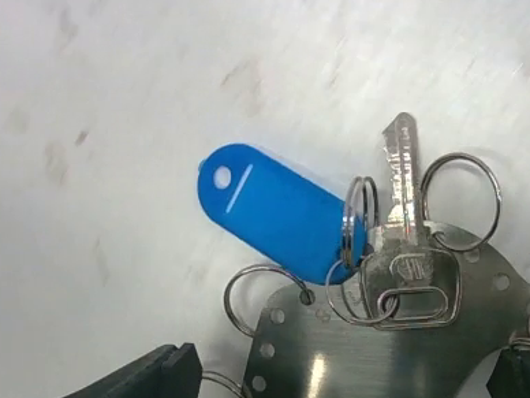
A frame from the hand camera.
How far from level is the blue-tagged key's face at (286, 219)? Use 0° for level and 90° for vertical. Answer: 3 deg.
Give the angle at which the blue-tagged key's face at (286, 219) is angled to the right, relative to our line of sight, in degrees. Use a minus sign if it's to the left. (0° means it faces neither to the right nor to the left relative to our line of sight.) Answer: -18
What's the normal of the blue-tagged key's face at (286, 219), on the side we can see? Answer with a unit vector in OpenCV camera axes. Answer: [-0.34, -0.04, -0.94]
